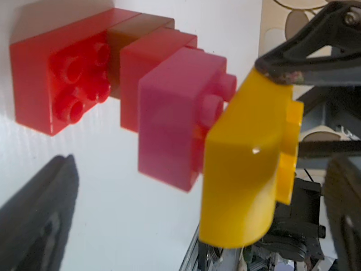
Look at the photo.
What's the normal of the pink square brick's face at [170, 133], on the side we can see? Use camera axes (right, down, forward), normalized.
x=-0.44, y=0.46, z=-0.77
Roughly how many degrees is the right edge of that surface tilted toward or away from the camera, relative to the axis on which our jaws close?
Toward by 22 deg.
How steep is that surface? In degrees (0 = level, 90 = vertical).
89 deg.
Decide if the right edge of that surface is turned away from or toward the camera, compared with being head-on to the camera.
Toward.
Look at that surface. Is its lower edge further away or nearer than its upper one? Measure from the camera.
Further away.
